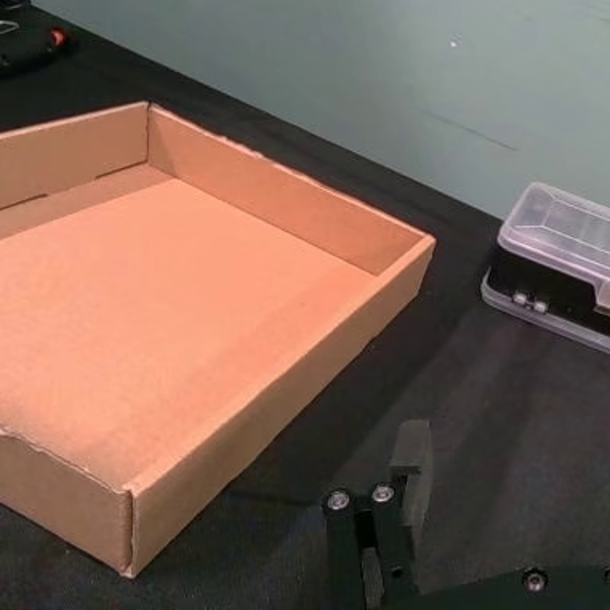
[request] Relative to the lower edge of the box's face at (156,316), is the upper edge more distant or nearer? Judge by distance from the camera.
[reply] More distant.
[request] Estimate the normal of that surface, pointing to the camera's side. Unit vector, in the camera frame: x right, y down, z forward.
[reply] [0.14, -0.77, -0.62]
